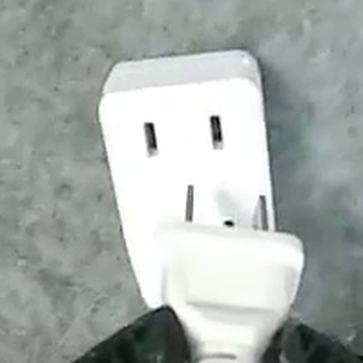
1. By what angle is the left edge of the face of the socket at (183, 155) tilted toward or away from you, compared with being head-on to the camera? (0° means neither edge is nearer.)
8 deg away
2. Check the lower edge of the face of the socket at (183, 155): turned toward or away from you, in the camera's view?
away
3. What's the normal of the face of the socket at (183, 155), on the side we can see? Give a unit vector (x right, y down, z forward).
(-0.13, 0.37, -0.92)
